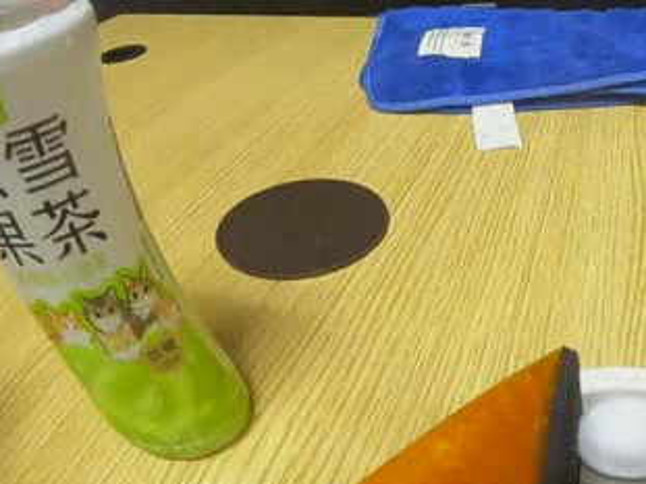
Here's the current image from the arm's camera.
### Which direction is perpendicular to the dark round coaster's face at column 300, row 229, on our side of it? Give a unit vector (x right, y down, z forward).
(-0.18, -0.80, -0.57)

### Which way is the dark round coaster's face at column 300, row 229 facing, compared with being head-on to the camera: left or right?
Left

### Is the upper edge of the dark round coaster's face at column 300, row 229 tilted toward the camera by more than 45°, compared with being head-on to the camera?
No

